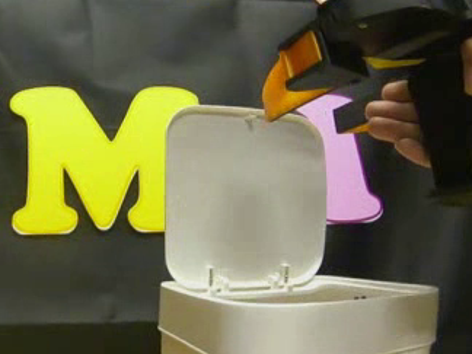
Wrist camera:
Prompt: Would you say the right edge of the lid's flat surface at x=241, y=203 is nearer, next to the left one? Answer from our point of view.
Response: No

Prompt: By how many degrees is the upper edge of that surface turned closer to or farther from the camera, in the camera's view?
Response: 3 degrees farther from the camera

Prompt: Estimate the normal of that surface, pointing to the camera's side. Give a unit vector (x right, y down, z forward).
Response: [0.43, -0.10, -0.90]

